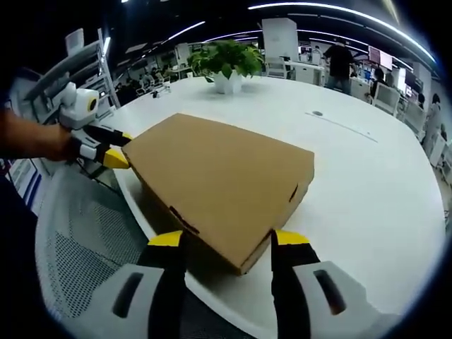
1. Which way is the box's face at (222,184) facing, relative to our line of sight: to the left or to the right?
Left
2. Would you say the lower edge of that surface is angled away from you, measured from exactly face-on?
No
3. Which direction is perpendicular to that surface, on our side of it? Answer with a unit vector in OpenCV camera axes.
(-0.16, -0.72, -0.67)
